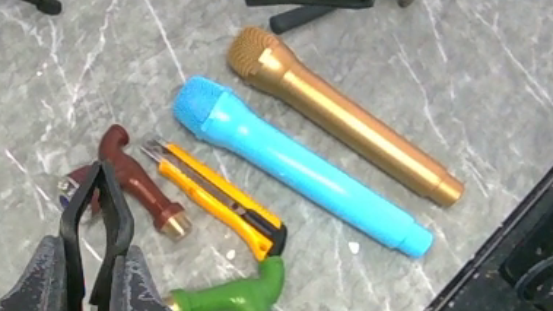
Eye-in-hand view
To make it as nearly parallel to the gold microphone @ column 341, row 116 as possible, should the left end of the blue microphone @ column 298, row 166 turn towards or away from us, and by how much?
turn it away from us by 4°
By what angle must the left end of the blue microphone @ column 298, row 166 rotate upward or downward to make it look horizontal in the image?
turn it downward by 33°
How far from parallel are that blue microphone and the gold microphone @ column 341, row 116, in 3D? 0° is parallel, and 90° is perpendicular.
6°
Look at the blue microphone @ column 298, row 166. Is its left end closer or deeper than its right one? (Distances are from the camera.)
closer
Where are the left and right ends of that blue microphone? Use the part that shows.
column 180, row 91 and column 427, row 249
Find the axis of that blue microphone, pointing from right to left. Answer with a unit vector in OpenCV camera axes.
x=-0.83, y=-0.54, z=-0.14
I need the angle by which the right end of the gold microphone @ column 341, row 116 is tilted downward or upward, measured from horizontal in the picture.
downward by 36°
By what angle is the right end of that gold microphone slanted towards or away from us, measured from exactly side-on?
away from us by 7°
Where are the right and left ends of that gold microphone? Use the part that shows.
column 456, row 200 and column 235, row 38
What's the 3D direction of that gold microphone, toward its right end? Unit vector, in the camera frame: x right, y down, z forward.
x=0.79, y=0.61, z=0.08
